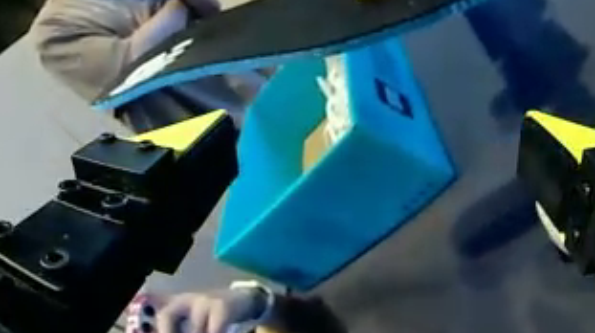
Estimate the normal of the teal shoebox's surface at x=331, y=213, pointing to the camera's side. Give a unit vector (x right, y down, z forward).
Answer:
[-0.02, 0.69, -0.72]
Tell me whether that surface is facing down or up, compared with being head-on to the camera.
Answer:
Down.
